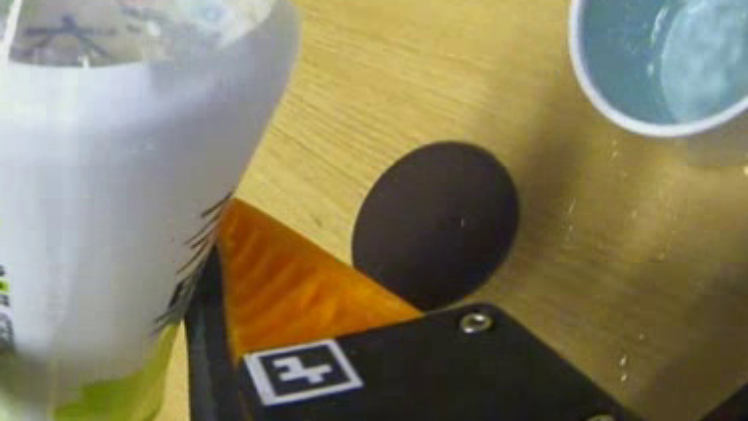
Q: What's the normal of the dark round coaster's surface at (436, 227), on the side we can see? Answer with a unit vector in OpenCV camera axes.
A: x=-0.58, y=-0.06, z=-0.81
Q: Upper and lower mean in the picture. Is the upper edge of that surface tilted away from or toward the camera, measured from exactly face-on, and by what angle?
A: Away by 2°.
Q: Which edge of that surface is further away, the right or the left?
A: Left.
